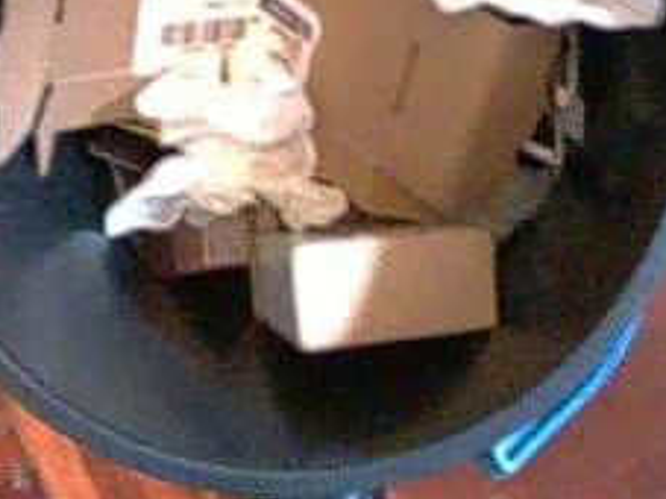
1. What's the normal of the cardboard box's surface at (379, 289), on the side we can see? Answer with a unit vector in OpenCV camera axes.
x=0.15, y=-0.11, z=-0.98
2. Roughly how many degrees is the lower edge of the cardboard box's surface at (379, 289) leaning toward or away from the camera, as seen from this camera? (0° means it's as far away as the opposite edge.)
4 degrees toward.
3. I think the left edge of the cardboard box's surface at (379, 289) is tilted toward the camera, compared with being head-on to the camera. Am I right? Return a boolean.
True
